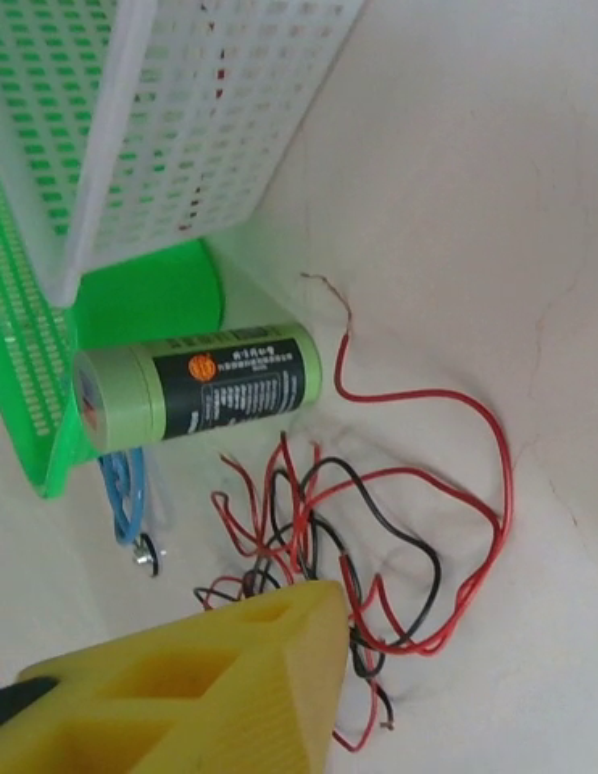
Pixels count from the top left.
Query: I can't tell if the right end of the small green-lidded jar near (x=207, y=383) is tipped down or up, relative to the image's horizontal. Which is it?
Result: Up
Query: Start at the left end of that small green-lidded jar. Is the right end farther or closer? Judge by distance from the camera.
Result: Farther
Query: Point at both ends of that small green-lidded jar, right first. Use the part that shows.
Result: (x=319, y=359) and (x=79, y=409)
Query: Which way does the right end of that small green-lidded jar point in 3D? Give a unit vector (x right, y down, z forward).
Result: x=0.87, y=-0.21, z=0.45
